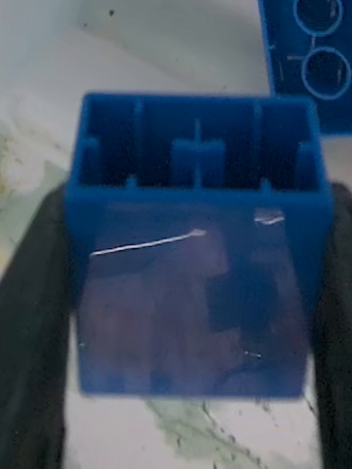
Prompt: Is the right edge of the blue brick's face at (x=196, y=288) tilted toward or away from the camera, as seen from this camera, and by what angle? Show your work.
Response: Normal (right, down, forward): [-0.05, 0.71, -0.70]
Result: 2° toward the camera

